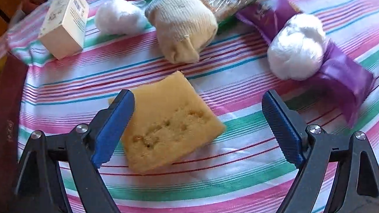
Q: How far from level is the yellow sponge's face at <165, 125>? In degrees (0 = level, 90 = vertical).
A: 8°
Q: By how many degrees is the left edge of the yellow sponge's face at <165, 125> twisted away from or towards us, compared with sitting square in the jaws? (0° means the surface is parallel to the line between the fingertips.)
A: 4° away
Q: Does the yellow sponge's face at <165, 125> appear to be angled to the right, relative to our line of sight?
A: no
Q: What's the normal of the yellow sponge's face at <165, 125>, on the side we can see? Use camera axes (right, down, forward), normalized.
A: x=-0.11, y=-0.18, z=-0.98
